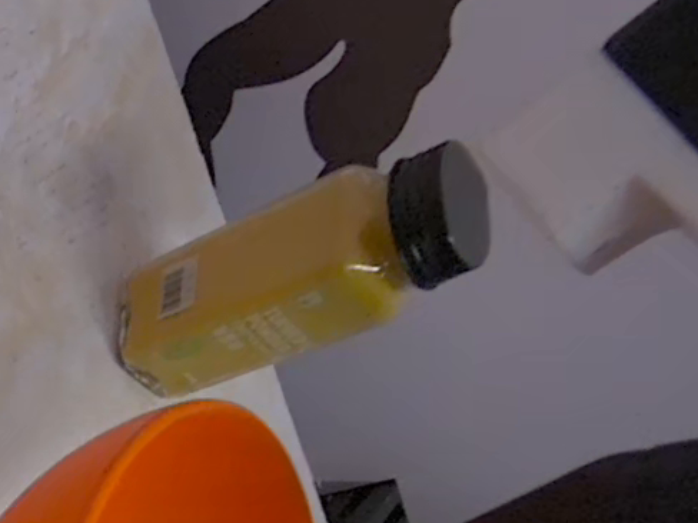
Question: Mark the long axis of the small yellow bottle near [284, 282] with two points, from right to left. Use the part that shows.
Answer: [486, 188] and [119, 358]

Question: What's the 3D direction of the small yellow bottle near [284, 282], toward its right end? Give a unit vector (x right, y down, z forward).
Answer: [0.88, -0.34, -0.32]

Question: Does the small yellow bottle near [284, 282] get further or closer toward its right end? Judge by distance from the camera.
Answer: closer

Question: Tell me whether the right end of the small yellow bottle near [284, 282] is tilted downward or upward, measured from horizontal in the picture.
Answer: upward

